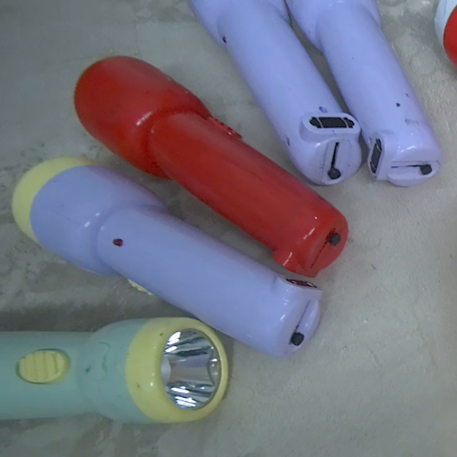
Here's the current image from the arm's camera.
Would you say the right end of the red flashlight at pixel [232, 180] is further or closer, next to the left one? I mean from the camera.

Closer.

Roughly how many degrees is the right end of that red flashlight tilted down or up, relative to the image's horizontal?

36 deg down.

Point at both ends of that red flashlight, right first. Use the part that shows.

[337, 256] and [84, 72]

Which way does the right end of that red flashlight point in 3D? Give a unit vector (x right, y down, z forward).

[0.63, 0.50, -0.59]

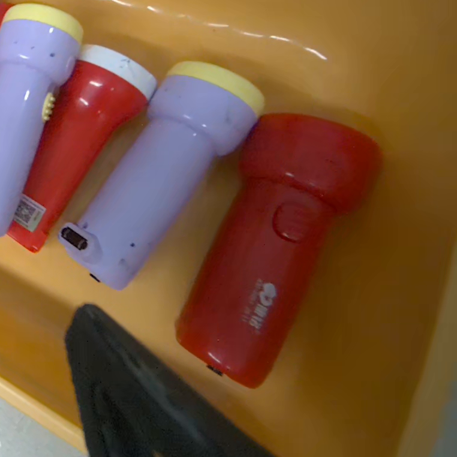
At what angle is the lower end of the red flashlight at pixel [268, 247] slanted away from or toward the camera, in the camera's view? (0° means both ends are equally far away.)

10 deg toward.

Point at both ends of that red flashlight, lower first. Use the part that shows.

[215, 371] and [322, 119]

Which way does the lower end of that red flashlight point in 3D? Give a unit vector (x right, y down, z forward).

[-0.39, 0.91, -0.17]

